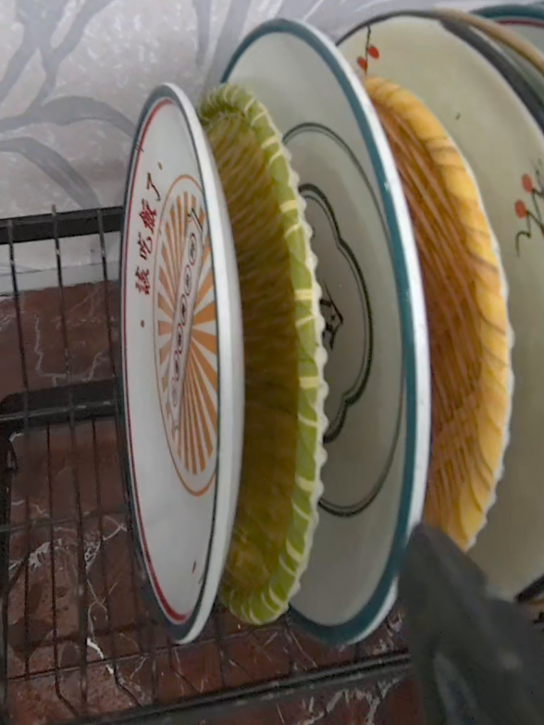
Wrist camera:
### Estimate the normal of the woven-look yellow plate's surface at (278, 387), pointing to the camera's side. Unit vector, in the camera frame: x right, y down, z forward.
[-0.94, 0.05, -0.34]

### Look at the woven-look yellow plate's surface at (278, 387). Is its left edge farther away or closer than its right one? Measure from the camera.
farther away

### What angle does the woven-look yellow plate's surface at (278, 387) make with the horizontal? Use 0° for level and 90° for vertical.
83°

